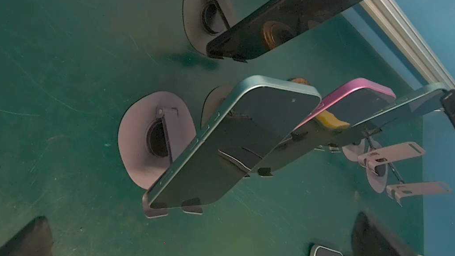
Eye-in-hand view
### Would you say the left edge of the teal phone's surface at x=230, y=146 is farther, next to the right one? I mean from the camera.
no

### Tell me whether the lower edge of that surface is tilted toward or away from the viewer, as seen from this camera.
away

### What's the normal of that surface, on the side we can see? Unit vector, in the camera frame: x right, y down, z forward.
(0.32, 0.82, -0.48)

